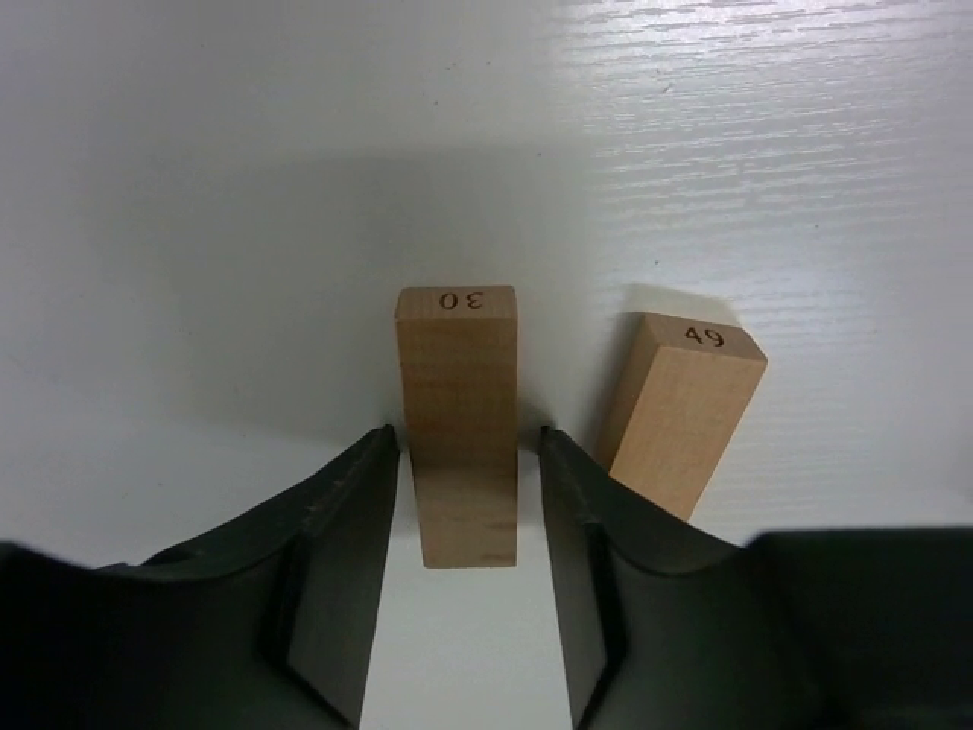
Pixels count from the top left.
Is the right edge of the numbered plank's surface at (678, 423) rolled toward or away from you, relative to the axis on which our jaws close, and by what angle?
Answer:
2° toward me
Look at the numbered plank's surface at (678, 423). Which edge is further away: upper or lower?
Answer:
the lower edge
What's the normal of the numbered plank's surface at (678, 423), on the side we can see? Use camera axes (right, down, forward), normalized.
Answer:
x=-0.04, y=0.54, z=-0.84
